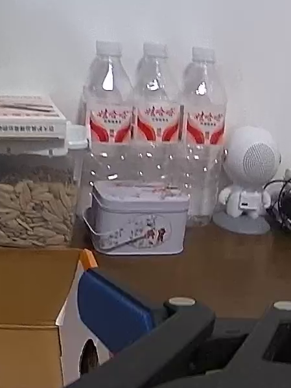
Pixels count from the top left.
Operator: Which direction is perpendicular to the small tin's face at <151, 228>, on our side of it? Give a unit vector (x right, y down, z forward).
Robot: x=0.35, y=0.24, z=-0.91
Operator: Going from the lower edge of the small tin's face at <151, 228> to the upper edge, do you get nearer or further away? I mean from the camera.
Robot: Nearer.
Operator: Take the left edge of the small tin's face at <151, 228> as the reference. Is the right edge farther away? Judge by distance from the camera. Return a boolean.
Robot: True
